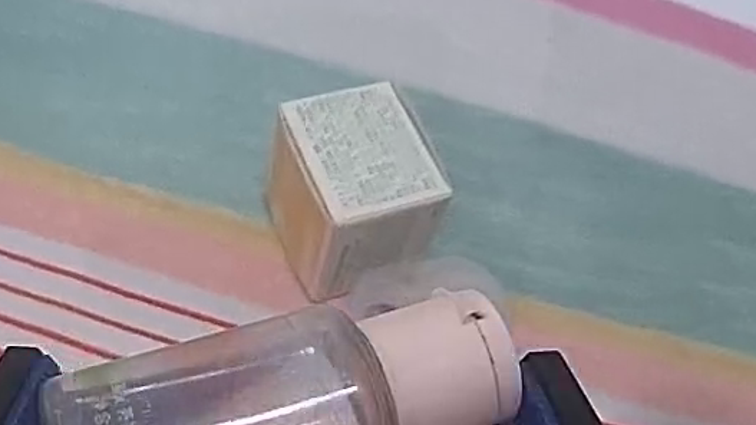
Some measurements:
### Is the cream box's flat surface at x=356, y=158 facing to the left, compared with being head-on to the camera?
no

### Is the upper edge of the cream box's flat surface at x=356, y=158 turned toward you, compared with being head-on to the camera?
no

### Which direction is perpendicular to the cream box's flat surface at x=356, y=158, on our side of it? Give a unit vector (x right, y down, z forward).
[0.19, -0.54, -0.82]

